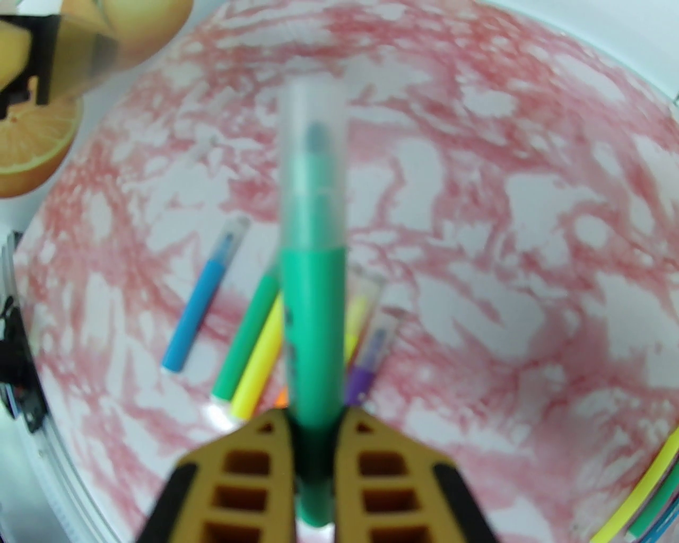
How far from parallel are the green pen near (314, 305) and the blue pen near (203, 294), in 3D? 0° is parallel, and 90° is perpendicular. 36 deg
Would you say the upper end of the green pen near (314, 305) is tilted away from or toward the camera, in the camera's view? Toward the camera
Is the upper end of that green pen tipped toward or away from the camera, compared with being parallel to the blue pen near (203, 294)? Toward the camera
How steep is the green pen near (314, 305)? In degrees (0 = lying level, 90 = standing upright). 30 deg
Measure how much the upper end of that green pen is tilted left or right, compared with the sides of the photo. 0 deg
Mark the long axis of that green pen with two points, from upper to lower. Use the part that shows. (315, 76) and (314, 526)
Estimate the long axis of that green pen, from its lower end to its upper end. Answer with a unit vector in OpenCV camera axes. (0.02, -0.97, -0.22)
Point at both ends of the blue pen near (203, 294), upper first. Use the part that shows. (242, 217) and (168, 371)
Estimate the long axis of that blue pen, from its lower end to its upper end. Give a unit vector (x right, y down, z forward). (0.38, -0.89, 0.26)
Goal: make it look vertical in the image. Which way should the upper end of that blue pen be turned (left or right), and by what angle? Turn it 26 deg left
